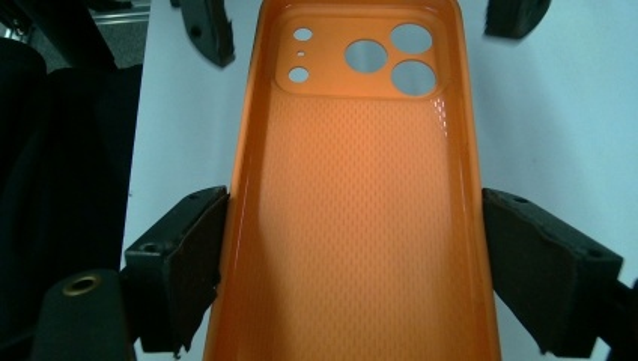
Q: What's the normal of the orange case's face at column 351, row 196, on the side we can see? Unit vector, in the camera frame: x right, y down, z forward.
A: [-0.02, -0.34, -0.94]
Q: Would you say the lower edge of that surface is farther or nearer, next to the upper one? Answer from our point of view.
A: nearer
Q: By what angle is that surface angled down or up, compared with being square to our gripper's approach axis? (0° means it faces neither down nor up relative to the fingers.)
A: 38° up
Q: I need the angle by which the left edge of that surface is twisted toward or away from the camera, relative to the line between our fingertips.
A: 2° away
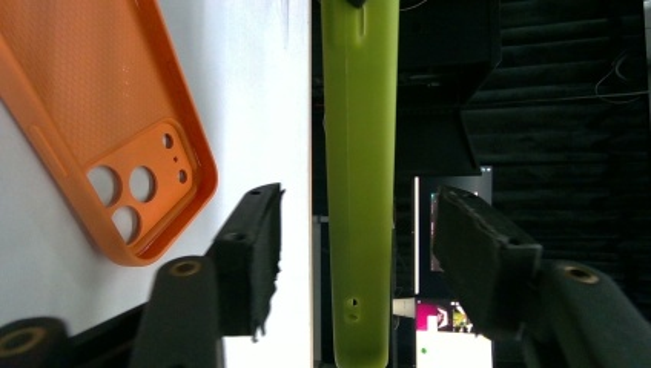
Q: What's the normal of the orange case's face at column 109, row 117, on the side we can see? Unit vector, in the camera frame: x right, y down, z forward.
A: [0.97, -0.01, -0.22]
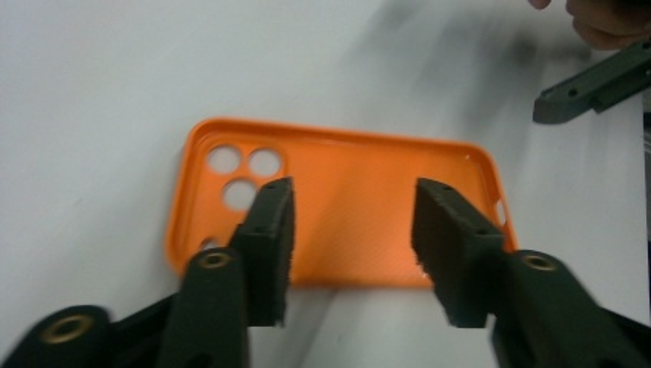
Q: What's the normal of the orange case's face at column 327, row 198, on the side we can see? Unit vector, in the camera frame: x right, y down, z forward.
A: [0.18, -0.44, -0.88]
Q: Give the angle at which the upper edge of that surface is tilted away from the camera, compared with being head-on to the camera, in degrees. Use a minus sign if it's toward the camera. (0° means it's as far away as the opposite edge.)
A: 24
